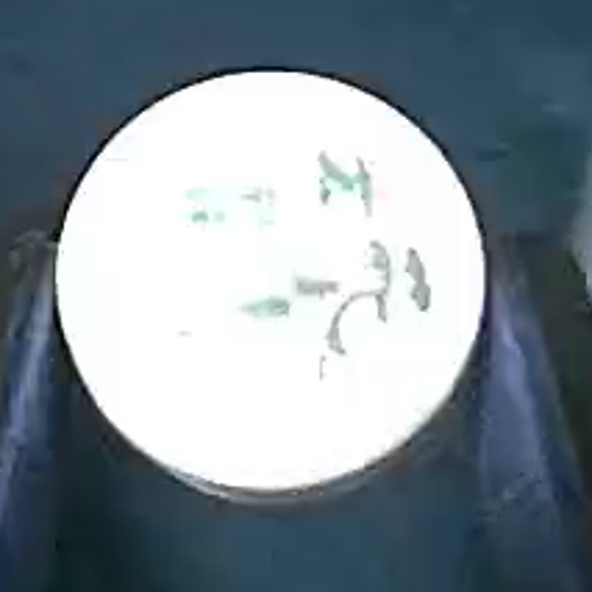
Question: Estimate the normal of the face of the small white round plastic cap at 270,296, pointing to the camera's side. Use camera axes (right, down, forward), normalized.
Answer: (-0.02, -0.23, -0.97)

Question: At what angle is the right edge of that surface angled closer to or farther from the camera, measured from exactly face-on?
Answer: Closer to the camera by 2°.

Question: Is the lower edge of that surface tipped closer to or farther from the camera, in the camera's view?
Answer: Closer to the camera.

